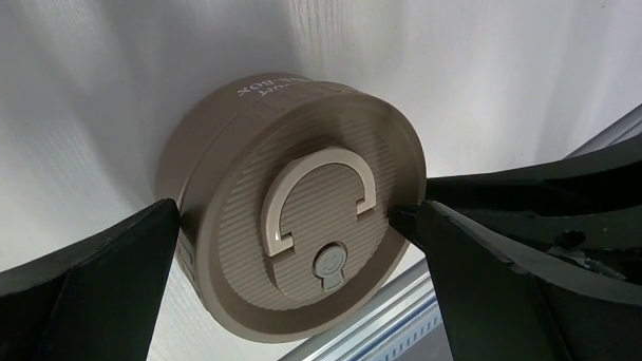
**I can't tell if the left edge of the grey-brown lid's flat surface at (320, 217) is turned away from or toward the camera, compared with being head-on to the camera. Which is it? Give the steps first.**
Normal (right, down, forward): x=0.55, y=0.38, z=-0.74
Result: toward

